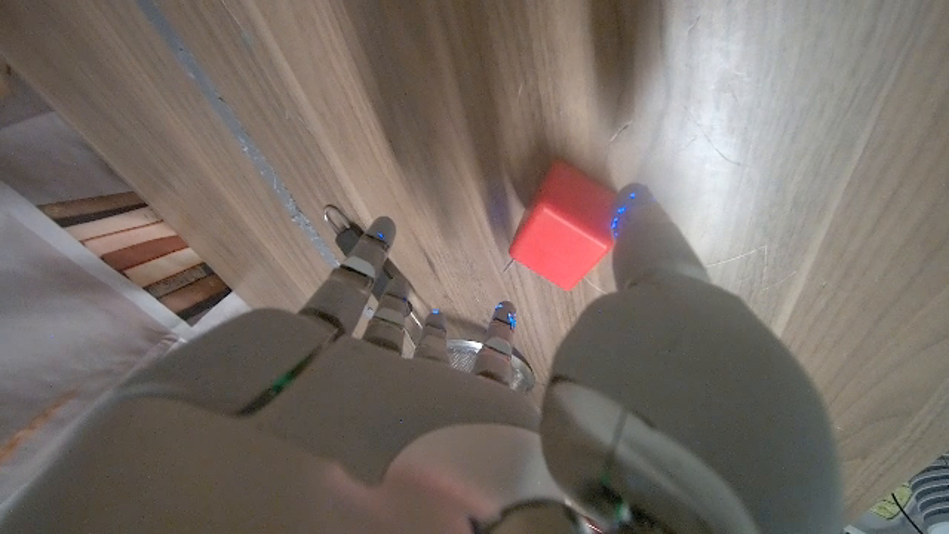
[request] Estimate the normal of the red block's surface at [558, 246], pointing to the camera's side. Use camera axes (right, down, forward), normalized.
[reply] [-0.33, 0.65, -0.68]
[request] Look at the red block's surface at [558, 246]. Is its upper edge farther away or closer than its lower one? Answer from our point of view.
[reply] Closer.
